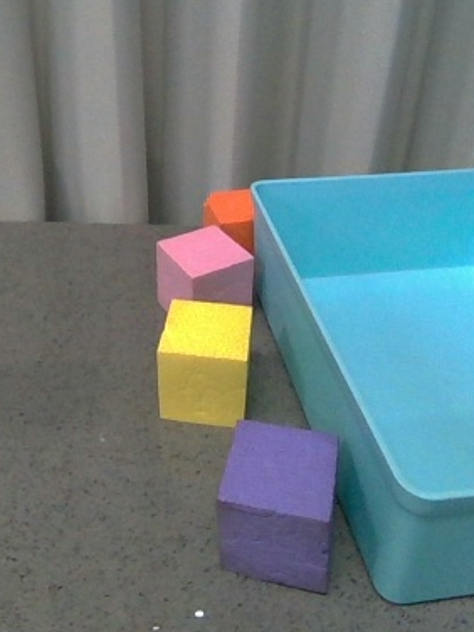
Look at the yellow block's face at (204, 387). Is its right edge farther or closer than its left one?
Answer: Closer
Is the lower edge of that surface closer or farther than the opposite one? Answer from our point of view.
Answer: Farther
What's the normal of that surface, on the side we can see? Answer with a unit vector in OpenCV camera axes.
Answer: x=-0.09, y=0.65, z=-0.76
